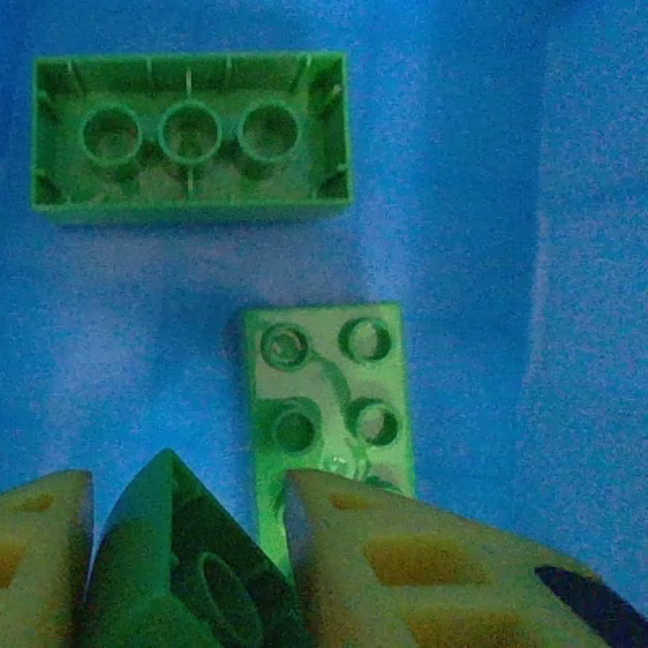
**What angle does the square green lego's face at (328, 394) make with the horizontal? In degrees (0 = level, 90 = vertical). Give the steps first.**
Normal (right, down, forward): (0.28, -0.08, -0.96)
Up: (0.21, 0.01, -0.98)
Result: 6°

